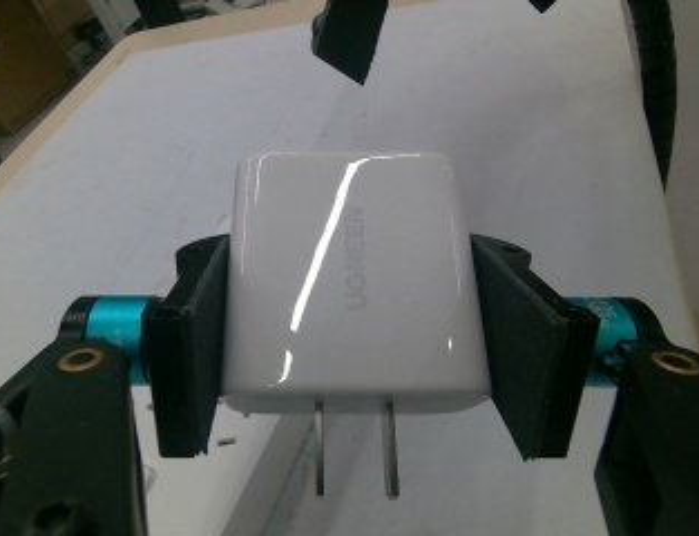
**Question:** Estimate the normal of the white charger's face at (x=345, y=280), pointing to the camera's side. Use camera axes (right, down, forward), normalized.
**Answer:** [0.04, -0.42, -0.91]

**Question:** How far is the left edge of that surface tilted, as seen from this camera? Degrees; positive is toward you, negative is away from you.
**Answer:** 2

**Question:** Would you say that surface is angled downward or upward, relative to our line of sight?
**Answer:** Upward

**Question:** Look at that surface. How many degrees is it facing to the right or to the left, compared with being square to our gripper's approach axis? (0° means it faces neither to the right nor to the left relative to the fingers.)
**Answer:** 3 degrees to the left

